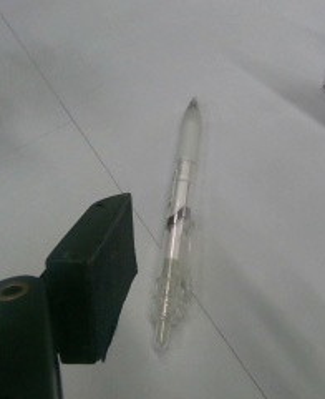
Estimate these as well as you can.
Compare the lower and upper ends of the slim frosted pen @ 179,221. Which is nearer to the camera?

lower

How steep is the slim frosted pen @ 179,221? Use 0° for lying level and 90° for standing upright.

1°

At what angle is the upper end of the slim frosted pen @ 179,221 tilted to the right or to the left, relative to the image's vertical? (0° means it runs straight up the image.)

right by 6°

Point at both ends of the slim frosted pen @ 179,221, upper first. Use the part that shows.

192,98 and 165,350

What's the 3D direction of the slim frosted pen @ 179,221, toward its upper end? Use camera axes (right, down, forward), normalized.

x=0.12, y=-0.84, z=0.53

